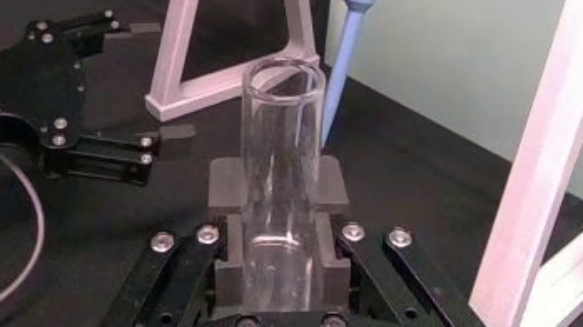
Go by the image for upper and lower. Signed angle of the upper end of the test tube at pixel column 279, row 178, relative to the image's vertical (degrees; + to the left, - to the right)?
-1
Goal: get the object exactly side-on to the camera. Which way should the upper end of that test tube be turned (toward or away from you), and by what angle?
Turn it away from me by 31°.
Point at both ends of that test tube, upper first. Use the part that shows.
column 280, row 57 and column 277, row 313
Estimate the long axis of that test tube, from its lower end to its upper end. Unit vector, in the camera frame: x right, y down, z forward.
(0.03, -0.88, -0.48)
